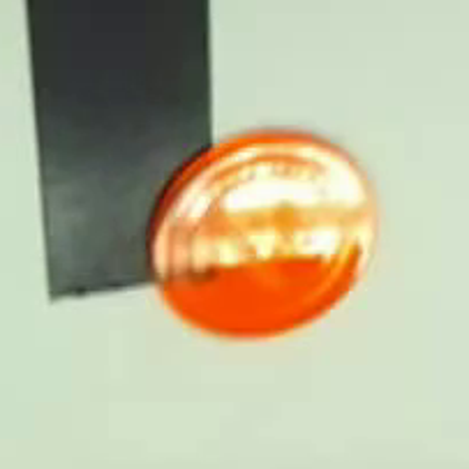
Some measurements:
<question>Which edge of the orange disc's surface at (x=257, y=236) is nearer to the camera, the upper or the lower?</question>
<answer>The upper edge.</answer>
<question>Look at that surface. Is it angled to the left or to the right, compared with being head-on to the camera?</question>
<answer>To the right.</answer>
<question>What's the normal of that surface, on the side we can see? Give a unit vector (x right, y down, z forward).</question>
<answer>(0.29, 0.47, -0.83)</answer>
